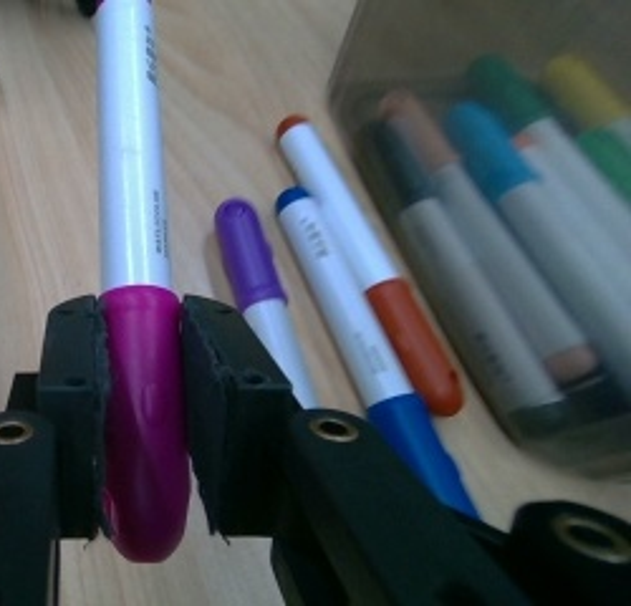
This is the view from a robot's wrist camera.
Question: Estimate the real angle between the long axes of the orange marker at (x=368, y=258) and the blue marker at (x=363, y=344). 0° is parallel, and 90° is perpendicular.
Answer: 1°

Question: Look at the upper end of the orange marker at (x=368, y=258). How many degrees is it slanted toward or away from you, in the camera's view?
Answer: away by 28°

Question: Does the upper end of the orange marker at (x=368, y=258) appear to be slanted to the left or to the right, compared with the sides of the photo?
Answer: left

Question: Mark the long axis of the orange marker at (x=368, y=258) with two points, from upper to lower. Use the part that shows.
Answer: (x=288, y=117) and (x=454, y=413)

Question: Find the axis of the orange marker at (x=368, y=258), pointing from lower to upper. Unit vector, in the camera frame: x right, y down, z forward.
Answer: (-0.37, -0.84, 0.40)

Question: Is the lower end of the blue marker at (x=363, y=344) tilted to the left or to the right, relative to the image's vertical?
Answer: right

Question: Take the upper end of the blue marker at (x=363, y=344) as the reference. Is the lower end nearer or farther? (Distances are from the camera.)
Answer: nearer

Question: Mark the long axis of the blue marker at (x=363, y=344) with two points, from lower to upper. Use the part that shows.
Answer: (x=455, y=522) and (x=284, y=191)

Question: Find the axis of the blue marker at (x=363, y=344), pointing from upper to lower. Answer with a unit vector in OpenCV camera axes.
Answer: (0.38, 0.83, -0.40)

